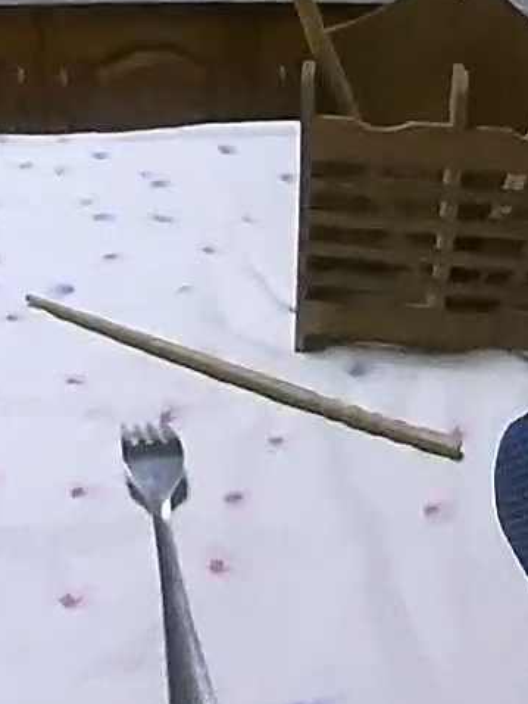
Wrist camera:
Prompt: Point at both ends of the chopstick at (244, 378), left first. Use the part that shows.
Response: (26, 296) and (463, 452)

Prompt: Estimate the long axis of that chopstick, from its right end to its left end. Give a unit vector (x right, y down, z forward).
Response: x=-0.85, y=-0.29, z=0.43

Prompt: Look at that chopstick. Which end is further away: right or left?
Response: the left end

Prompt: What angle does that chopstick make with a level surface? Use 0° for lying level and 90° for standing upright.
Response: 1°

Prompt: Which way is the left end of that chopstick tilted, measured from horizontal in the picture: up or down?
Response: up

